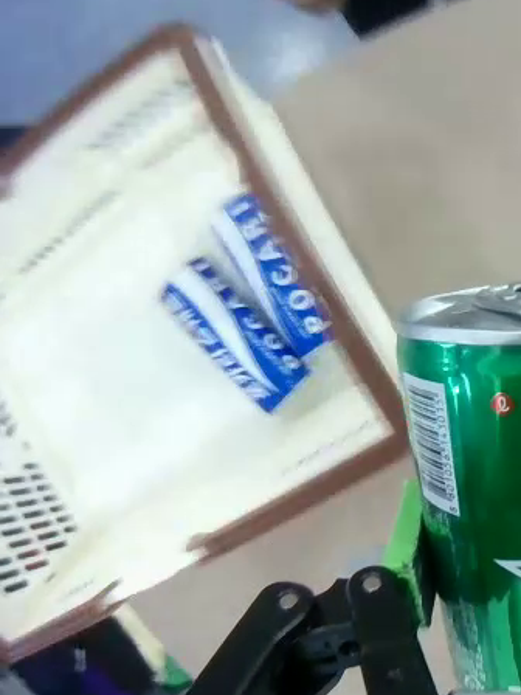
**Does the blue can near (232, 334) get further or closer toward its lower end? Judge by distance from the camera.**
Closer

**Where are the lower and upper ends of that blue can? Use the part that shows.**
(290, 392) and (176, 274)

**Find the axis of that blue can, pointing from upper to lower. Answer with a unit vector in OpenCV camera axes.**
(0.71, 0.69, -0.17)

